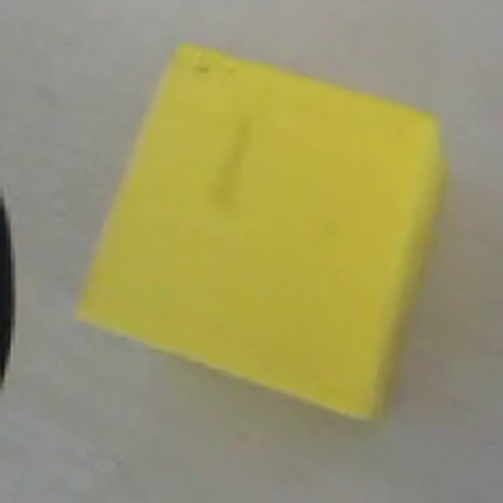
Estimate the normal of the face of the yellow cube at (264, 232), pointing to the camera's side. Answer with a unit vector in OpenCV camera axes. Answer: [-0.21, -0.13, -0.97]
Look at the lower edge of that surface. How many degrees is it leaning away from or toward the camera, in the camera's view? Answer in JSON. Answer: {"direction": "toward", "degrees": 8}
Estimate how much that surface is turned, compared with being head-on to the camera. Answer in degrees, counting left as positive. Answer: 11
